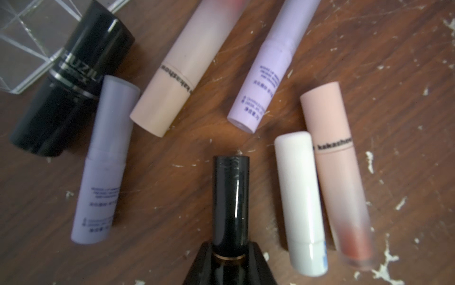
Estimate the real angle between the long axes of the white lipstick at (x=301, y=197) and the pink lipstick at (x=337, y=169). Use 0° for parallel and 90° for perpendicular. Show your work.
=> Ends: upper (x=294, y=132); lower (x=309, y=276)
Axis, lower to upper (right, down, forward): x=-0.13, y=-0.99, z=0.03
Other ends: upper (x=320, y=85); lower (x=357, y=267)
Other axis, lower to upper: x=-0.27, y=-0.96, z=-0.02
Result: 9°
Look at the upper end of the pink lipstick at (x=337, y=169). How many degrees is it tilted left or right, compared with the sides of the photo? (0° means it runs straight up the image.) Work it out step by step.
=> Ends: upper (x=320, y=85); lower (x=357, y=267)
Result: left by 12°
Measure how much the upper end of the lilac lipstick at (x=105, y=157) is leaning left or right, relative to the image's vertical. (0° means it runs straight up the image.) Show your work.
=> Ends: upper (x=123, y=79); lower (x=86, y=244)
Result: right by 12°
